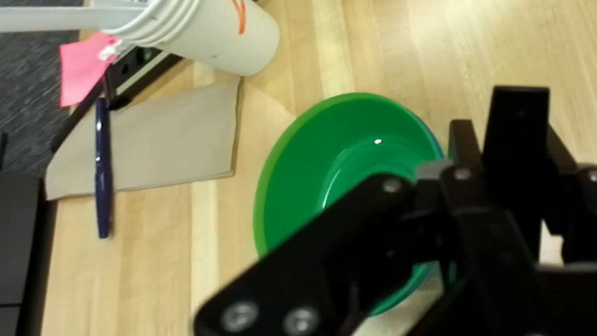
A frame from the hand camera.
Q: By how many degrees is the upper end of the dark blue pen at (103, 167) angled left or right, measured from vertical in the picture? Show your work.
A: Ends: upper (101, 98); lower (104, 238)
Result: left by 1 deg
